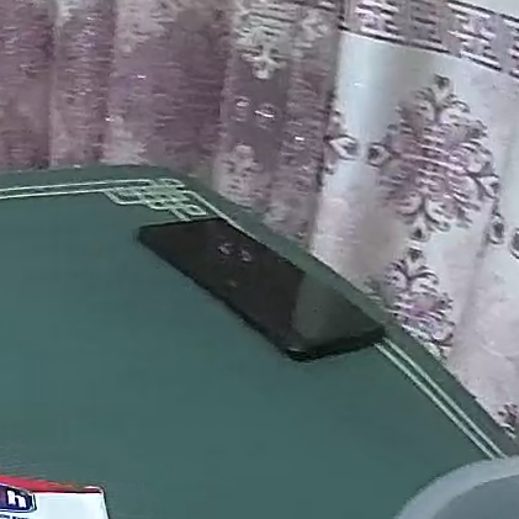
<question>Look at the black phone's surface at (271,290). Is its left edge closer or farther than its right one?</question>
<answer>closer</answer>
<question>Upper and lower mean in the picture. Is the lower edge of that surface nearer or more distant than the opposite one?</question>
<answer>nearer</answer>
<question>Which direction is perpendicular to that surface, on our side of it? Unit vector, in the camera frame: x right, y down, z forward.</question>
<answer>x=0.19, y=-0.90, z=-0.38</answer>
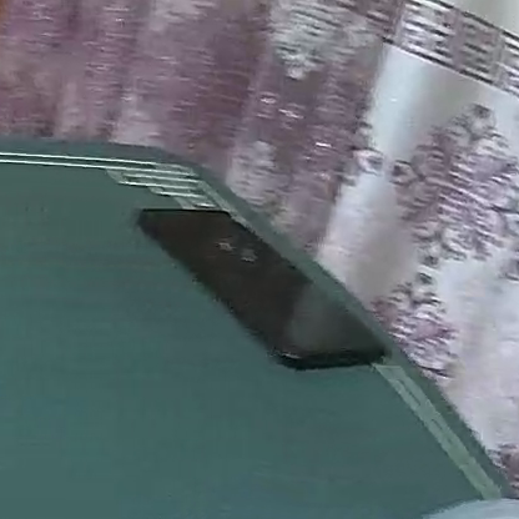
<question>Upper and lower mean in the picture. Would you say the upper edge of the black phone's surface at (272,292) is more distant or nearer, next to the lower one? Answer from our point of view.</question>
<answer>more distant</answer>
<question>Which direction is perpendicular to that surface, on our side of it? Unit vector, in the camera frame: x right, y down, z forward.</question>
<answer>x=0.32, y=-0.87, z=-0.37</answer>
